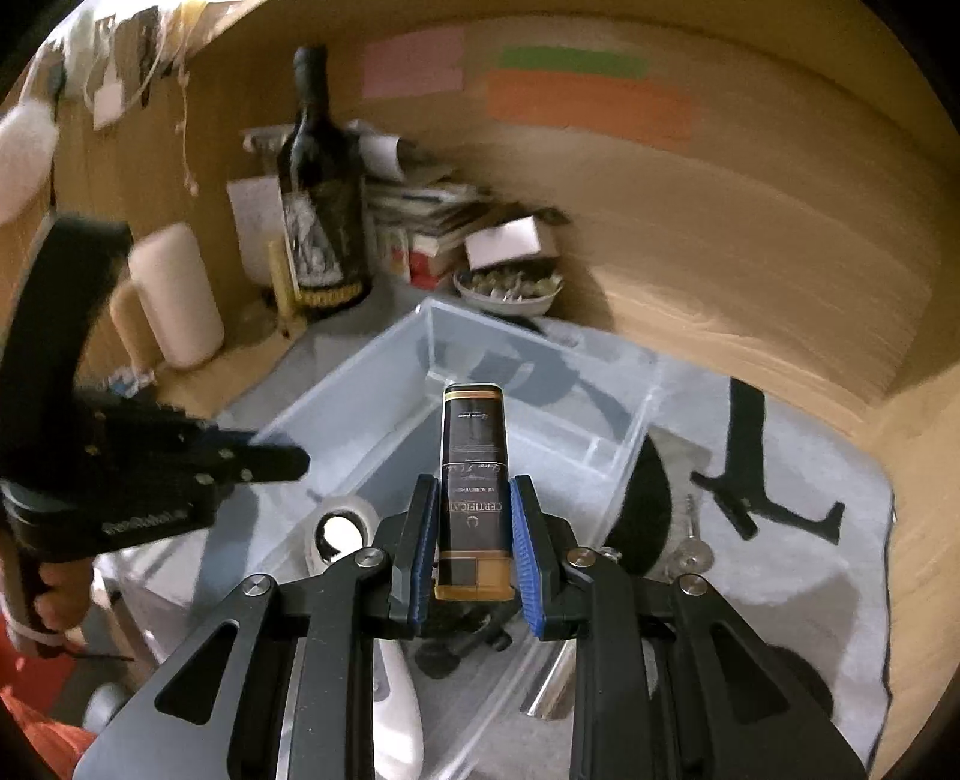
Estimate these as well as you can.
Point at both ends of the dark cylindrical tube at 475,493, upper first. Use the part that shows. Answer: 472,384 and 478,600
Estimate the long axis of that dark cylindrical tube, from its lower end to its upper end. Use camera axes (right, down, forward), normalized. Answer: x=-0.04, y=-0.83, z=0.56
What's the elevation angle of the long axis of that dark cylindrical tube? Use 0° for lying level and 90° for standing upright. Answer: 13 degrees
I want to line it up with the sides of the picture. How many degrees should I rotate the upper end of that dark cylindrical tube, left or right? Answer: Turn it right by 2 degrees
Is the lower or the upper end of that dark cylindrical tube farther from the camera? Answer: Upper
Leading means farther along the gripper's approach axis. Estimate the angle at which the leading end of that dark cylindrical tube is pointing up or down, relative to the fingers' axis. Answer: Up by 42 degrees
